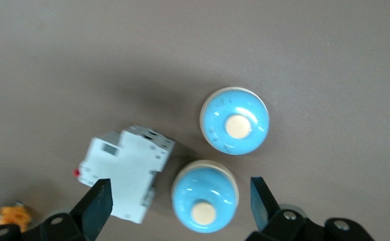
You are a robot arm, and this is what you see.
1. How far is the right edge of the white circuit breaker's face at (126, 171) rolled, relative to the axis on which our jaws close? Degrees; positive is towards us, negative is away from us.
4
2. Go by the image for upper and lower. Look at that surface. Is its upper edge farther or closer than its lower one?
Closer
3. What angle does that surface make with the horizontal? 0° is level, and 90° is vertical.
1 degree
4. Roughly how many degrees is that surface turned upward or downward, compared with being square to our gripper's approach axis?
Upward by 4 degrees
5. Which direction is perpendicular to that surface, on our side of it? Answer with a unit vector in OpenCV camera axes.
[-0.07, 0.15, -0.99]
